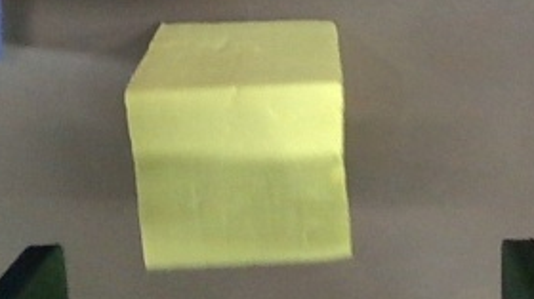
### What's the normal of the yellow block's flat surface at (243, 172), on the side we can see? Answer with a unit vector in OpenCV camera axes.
(-0.11, 0.37, -0.92)

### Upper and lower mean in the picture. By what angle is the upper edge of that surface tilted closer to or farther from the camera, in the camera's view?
24 degrees closer

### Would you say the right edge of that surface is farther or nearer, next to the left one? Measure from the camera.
Nearer

